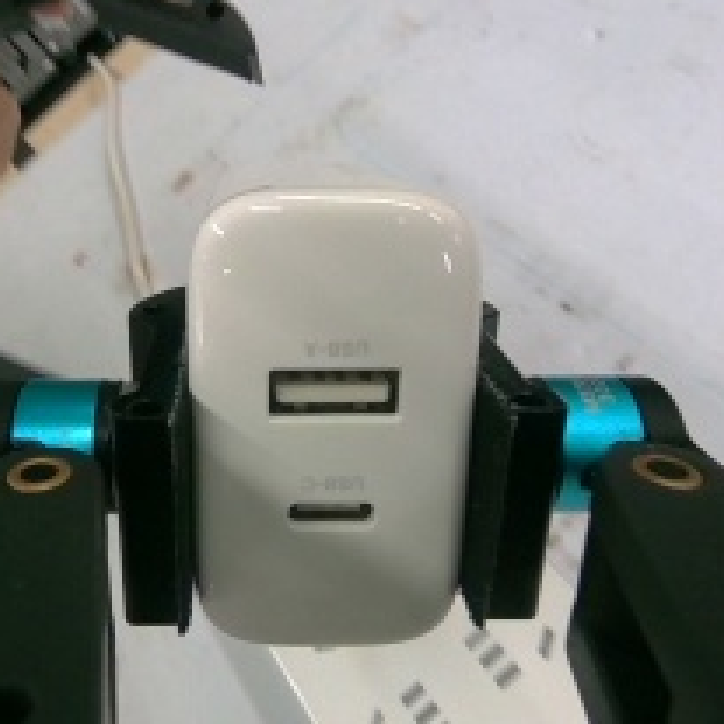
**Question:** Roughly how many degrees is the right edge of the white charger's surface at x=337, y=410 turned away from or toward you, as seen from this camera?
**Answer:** 6° away from me

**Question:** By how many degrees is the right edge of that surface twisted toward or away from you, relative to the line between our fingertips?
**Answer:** 2° toward me

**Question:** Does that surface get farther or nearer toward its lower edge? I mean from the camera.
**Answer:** farther

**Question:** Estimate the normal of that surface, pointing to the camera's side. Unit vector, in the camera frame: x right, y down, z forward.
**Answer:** x=0.14, y=0.25, z=-0.96

